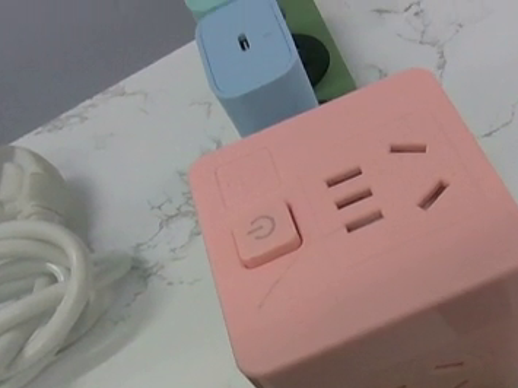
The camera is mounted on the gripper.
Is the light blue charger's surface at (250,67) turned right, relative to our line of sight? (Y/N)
N
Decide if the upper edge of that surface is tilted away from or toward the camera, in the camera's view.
away from the camera
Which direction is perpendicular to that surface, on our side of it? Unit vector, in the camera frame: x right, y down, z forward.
x=-0.39, y=-0.60, z=-0.70
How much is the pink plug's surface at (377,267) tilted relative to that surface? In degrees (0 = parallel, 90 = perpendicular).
3 deg
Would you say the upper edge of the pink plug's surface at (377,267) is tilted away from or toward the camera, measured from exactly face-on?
away from the camera
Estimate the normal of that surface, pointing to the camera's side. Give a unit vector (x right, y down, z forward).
x=-0.34, y=-0.62, z=-0.70
